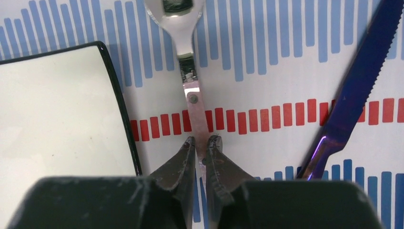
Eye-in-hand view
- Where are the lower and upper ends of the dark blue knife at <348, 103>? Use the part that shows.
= <308, 183> and <401, 0>
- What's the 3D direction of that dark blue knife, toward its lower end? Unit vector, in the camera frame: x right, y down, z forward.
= x=-0.35, y=0.92, z=0.15
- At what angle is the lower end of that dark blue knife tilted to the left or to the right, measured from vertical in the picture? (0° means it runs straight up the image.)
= left by 27°
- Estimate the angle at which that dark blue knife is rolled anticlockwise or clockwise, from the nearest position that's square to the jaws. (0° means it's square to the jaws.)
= clockwise by 27°
